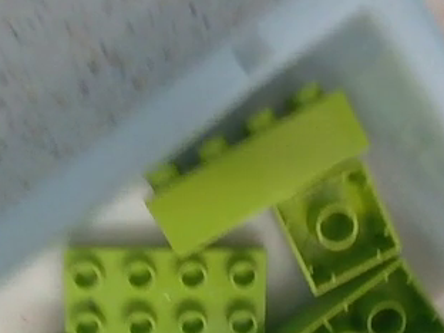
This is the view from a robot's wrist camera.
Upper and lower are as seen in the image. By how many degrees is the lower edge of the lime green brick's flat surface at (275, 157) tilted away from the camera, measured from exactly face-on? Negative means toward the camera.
3

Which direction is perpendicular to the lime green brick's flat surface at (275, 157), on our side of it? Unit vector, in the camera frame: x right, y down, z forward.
x=-0.06, y=0.06, z=-1.00

